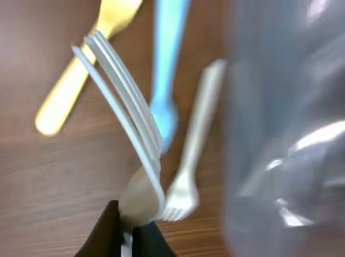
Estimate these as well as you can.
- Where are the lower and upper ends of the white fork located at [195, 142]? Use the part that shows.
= [174, 224] and [215, 58]
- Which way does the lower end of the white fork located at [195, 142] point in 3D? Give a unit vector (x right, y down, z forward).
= (-0.18, 0.91, 0.36)
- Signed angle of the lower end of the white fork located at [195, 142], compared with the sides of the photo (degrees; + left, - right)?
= 14
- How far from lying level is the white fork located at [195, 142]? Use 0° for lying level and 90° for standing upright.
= 0 degrees
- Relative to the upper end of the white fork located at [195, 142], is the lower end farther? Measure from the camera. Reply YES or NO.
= YES
